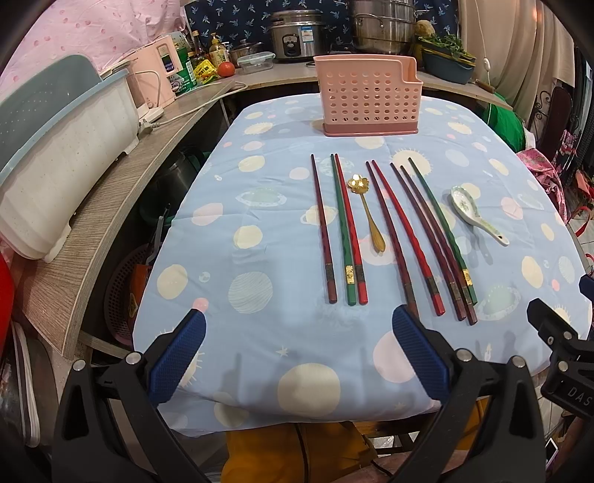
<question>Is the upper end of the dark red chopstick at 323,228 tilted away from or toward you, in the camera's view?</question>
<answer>Away</answer>
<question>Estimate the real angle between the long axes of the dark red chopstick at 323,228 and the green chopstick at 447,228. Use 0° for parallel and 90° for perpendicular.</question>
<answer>2 deg</answer>
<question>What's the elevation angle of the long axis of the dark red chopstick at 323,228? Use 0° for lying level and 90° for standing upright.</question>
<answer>1 deg</answer>
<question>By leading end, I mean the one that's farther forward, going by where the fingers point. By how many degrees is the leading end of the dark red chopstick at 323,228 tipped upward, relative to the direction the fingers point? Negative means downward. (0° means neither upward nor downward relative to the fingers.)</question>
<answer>37</answer>
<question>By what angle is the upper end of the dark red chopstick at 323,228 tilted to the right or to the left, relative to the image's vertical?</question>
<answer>Left by 8 deg</answer>
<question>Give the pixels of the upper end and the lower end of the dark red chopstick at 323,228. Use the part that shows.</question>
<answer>311,154 and 333,303</answer>
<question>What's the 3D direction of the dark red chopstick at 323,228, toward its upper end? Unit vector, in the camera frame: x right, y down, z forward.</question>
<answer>x=-0.04, y=-0.80, z=0.60</answer>
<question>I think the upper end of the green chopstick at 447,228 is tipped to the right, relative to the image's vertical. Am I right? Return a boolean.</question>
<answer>False</answer>
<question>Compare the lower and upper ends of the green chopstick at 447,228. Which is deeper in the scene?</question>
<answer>Upper</answer>
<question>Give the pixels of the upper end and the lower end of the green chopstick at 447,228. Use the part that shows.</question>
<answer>408,158 and 475,304</answer>
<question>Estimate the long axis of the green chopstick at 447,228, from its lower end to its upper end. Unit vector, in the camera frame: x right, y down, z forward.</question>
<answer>x=0.00, y=-0.80, z=0.60</answer>
